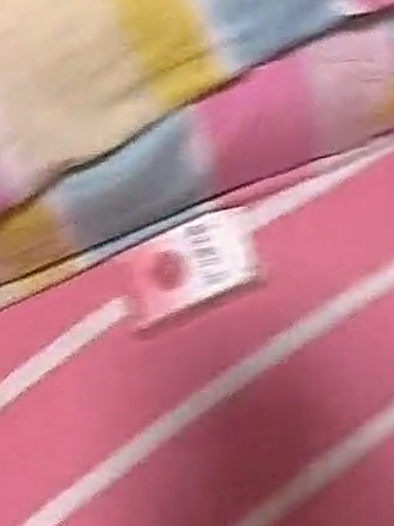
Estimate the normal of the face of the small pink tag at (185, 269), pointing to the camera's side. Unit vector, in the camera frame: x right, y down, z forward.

(0.07, -0.20, -0.98)

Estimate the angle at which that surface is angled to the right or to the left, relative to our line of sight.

3 degrees right

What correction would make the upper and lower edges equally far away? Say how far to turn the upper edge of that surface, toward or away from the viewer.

Turn it 11 degrees toward the viewer

